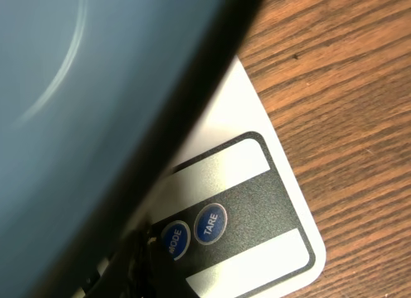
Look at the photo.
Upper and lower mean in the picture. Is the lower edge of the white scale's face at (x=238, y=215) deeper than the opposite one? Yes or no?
Yes.

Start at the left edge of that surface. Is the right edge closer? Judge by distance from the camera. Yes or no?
No.

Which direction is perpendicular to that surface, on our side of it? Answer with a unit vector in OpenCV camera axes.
(0.18, 0.09, -0.98)

